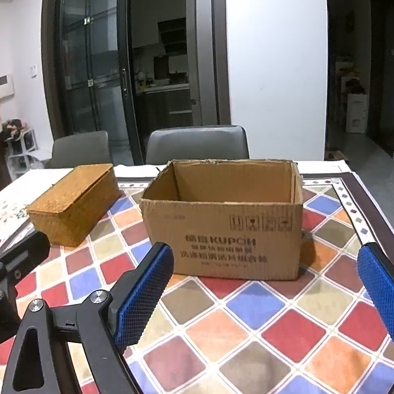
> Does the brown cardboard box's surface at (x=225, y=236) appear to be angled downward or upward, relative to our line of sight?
Down
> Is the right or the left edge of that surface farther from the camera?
Left
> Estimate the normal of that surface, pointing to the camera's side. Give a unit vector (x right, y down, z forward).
[-0.28, 0.52, -0.81]
